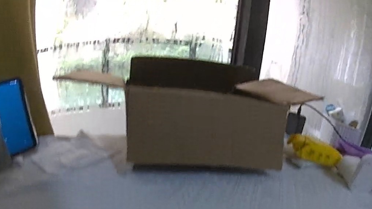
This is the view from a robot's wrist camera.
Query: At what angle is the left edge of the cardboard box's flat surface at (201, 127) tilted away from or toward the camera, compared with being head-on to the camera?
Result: 19 degrees toward the camera.
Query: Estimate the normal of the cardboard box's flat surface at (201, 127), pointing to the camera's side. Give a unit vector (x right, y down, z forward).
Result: [0.25, -0.11, -0.96]
